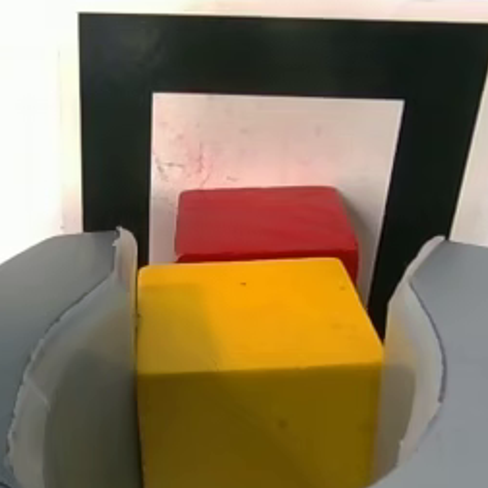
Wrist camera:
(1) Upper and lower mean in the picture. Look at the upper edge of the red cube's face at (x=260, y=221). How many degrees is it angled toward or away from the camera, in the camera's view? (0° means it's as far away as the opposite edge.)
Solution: away from the camera by 66 degrees
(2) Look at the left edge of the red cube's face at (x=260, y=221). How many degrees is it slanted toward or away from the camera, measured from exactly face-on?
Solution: toward the camera by 4 degrees
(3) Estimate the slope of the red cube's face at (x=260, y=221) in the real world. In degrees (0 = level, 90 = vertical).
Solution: 88 degrees
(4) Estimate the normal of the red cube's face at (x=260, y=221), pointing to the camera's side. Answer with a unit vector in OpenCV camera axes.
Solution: (0.02, -0.90, -0.44)
